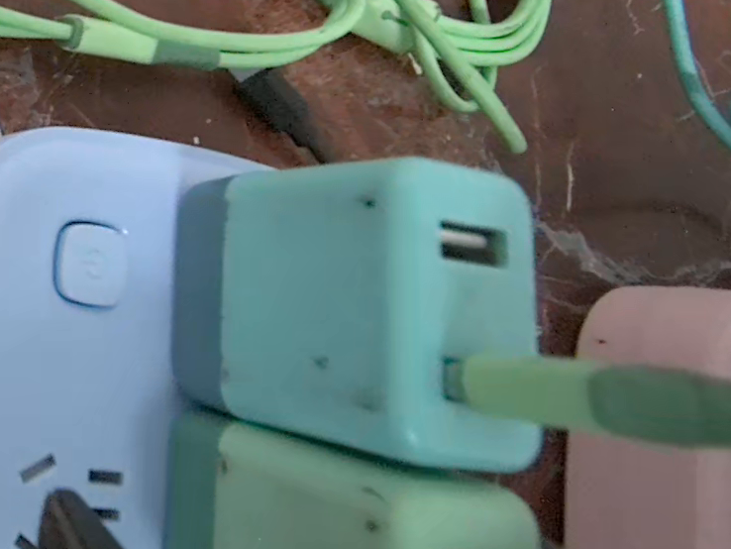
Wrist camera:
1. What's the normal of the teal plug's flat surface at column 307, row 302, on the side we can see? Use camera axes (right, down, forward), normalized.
x=-0.62, y=-0.09, z=-0.78
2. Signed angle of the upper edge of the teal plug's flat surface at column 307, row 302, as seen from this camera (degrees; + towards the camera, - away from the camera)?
-5
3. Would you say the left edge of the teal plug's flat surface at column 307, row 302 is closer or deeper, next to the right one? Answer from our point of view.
Deeper
